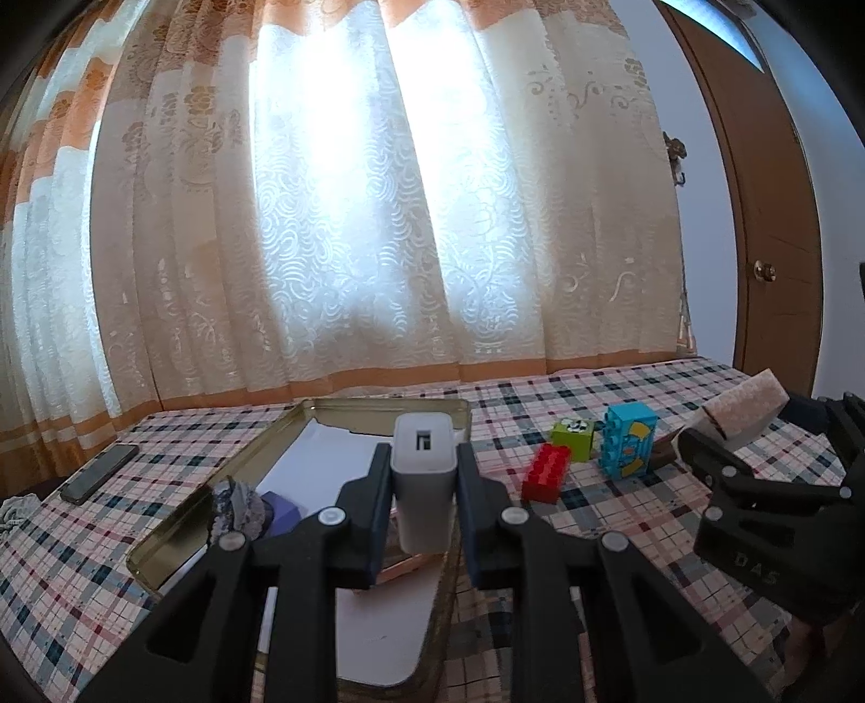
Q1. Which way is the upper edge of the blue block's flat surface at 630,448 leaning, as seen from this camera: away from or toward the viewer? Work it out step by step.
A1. Normal (right, down, forward): [-0.09, 0.25, -0.96]
Result: Toward the viewer

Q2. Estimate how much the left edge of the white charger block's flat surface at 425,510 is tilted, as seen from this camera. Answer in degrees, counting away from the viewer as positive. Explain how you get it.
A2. Normal (right, down, forward): [0.06, 0.42, -0.91]
Result: -4

